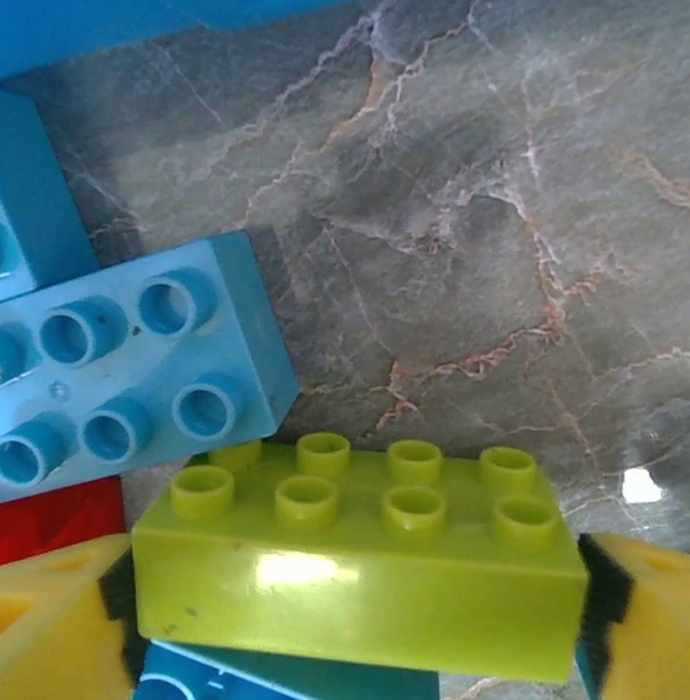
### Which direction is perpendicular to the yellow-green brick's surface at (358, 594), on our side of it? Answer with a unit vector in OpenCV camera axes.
x=-0.11, y=0.21, z=-0.97

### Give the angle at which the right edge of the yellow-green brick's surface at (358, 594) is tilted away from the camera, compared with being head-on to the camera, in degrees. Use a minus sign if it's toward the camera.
-6

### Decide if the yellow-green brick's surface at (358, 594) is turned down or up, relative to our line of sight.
down

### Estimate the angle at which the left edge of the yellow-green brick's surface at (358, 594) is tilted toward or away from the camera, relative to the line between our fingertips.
away from the camera by 5°

